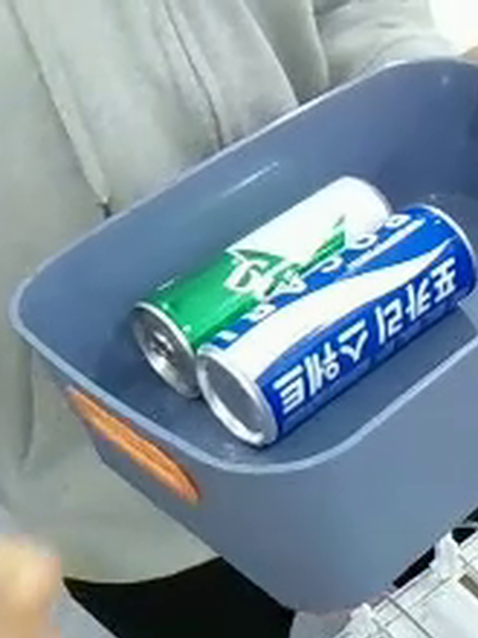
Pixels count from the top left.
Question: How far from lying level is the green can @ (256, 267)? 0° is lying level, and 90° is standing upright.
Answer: 1°.

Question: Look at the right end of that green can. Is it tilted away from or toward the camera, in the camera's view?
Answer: Away.

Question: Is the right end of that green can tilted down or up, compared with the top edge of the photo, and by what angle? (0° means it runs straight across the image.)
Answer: 34° up.

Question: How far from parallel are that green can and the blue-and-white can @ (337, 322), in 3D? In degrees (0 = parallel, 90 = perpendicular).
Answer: 4°.

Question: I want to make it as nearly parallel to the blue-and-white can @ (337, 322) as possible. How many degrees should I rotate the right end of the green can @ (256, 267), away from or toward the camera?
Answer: Turn it 4° away from the camera.

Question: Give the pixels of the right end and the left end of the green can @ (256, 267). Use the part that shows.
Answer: (377, 188) and (138, 349)

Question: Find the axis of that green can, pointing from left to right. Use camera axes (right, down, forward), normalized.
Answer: [0.75, -0.54, 0.38]

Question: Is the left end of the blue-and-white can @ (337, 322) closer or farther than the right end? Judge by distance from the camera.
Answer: Closer.

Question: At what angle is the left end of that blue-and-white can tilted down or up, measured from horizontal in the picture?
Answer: 37° down.

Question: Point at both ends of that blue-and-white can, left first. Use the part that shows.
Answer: (217, 417) and (459, 231)

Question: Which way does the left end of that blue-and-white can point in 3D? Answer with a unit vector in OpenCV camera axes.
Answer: [-0.72, 0.55, -0.43]

